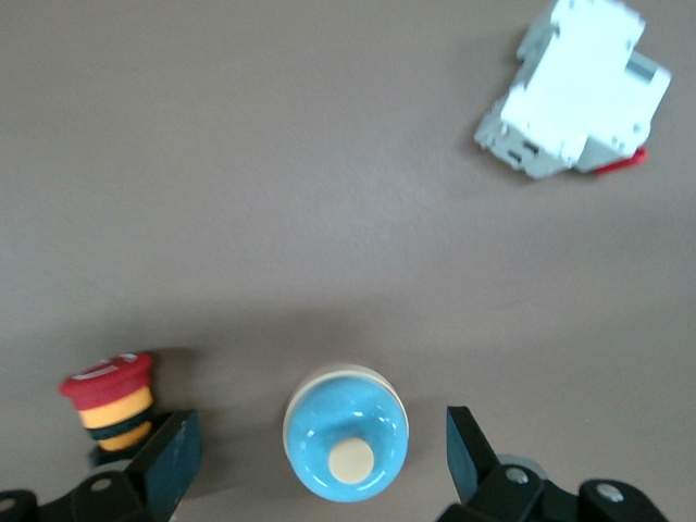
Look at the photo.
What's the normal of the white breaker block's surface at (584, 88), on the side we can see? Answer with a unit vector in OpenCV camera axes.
(0.05, 0.00, -1.00)
